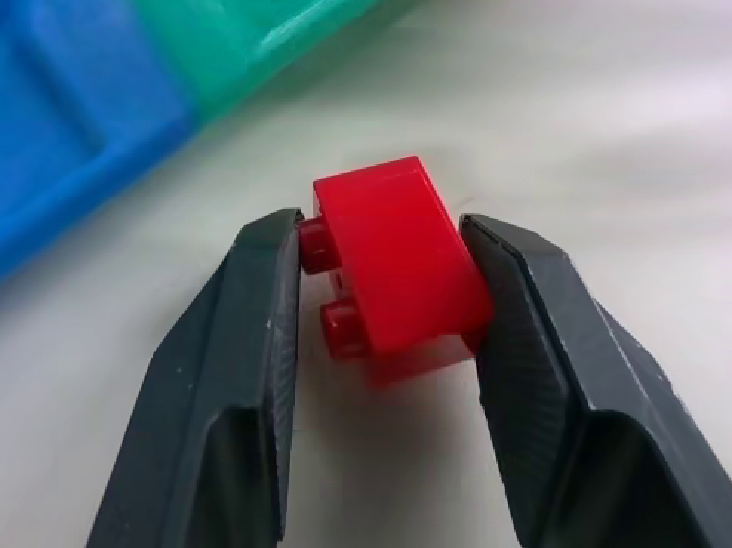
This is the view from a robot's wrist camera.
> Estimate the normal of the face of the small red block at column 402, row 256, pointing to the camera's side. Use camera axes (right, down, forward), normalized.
[-0.08, -0.53, -0.85]
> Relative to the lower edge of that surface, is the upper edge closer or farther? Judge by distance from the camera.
farther
